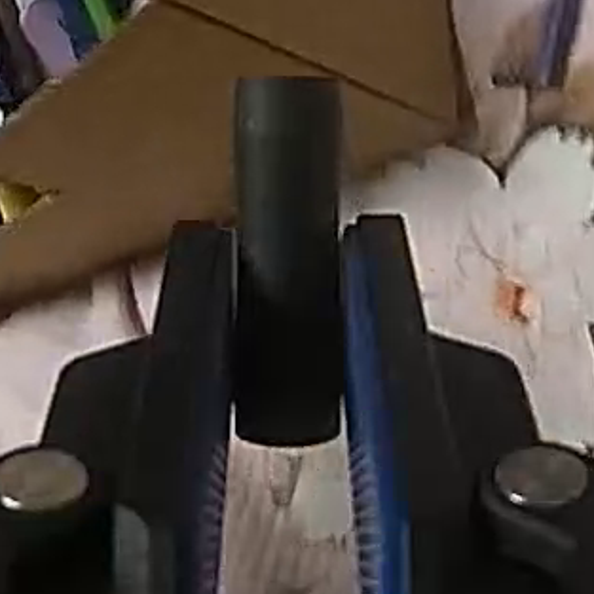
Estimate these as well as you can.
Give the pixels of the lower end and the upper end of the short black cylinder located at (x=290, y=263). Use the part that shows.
(x=290, y=448) and (x=289, y=76)

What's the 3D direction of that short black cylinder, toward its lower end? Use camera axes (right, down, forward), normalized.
x=0.00, y=1.00, z=0.03

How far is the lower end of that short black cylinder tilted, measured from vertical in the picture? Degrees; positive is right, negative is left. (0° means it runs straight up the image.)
0

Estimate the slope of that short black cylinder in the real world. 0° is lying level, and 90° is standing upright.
17°.

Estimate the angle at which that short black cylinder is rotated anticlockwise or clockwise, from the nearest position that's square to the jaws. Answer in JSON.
{"direction": "none", "degrees": 0}

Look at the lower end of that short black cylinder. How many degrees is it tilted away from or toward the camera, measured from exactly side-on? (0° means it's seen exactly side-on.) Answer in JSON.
{"direction": "none", "degrees": 0}

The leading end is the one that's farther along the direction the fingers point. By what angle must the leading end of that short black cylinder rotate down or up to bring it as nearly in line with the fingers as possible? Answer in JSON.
{"turn": "down", "degrees": 60}

